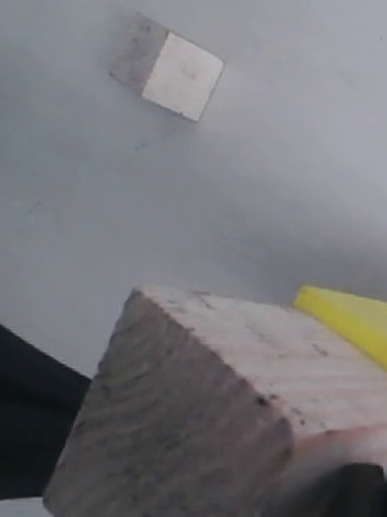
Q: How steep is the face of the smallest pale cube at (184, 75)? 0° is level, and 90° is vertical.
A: 89 degrees
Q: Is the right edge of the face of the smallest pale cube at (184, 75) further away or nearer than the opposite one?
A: further away
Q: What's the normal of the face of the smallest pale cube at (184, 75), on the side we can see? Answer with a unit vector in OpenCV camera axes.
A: (0.49, 0.46, -0.74)
